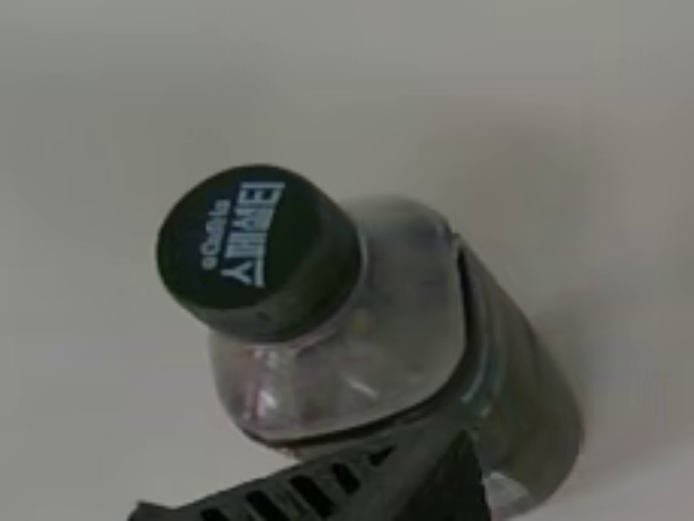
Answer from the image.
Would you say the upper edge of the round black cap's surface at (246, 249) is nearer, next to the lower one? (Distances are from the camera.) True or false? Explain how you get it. Normal (right, down, forward): x=-0.42, y=-0.44, z=-0.80
Result: False
